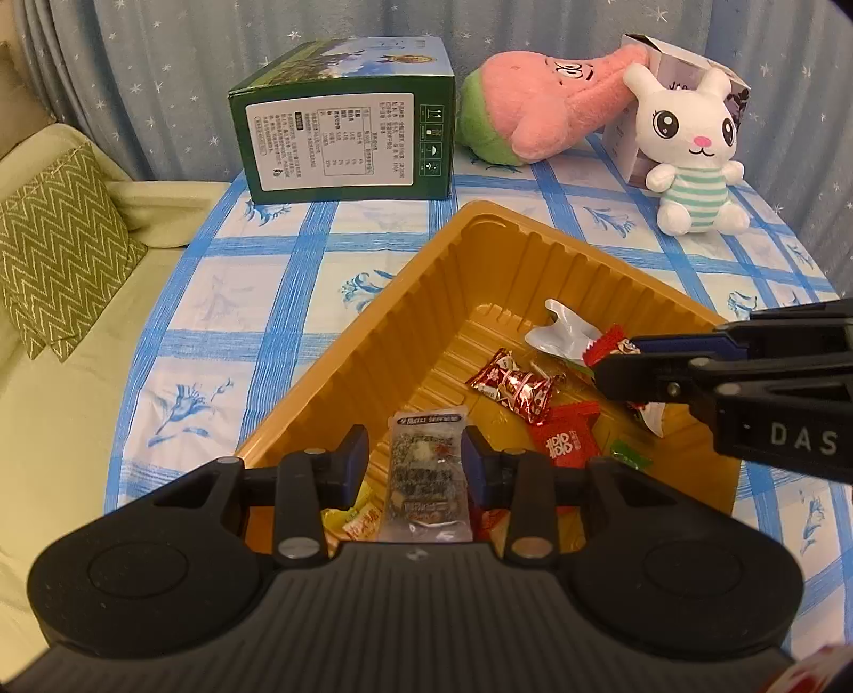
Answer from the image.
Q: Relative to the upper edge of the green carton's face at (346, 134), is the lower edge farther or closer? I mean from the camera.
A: farther
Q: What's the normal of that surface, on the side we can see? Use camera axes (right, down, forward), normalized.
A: [0.00, 0.78, -0.63]
